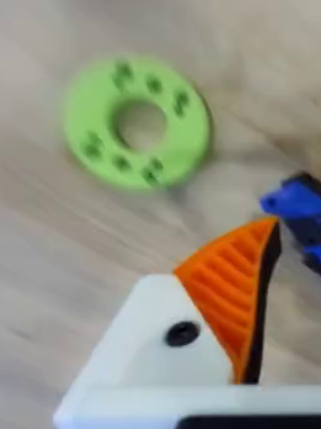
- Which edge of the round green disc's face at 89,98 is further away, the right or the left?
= left
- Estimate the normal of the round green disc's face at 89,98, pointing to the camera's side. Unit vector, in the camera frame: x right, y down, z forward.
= x=-0.19, y=0.14, z=-0.97
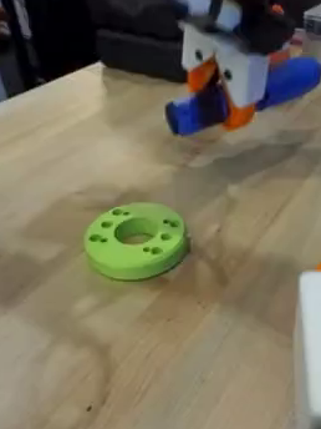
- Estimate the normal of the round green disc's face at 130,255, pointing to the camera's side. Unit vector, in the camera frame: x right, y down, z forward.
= x=-0.11, y=-0.78, z=-0.61
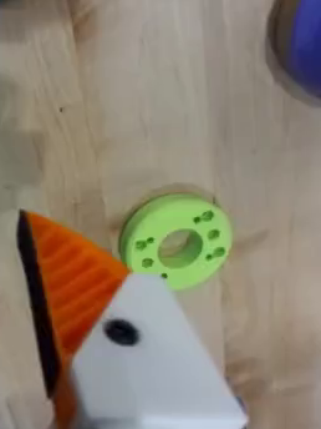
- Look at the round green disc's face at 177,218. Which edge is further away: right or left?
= right
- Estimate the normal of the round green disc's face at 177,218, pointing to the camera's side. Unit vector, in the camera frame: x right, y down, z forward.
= x=0.43, y=0.40, z=-0.81
